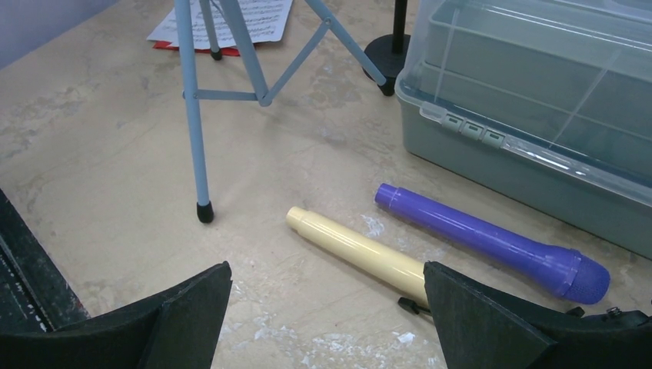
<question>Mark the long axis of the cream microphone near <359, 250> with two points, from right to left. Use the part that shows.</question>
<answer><435, 289> and <287, 213></answer>
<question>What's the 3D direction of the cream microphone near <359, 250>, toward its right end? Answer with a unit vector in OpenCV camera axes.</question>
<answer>[0.84, 0.37, -0.40]</answer>
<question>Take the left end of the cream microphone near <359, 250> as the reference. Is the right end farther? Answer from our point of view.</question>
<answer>no</answer>
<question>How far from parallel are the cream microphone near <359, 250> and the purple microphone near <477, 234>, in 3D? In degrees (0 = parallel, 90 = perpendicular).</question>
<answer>2°</answer>
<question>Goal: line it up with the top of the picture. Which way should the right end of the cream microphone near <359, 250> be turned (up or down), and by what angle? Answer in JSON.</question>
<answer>{"turn": "up", "degrees": 27}</answer>
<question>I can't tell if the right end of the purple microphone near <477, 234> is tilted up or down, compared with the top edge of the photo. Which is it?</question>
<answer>down</answer>
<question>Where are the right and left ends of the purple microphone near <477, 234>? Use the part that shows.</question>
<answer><605, 293> and <378, 189></answer>
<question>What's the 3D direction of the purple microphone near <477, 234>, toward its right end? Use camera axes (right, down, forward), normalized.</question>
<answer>[0.81, 0.39, -0.43]</answer>
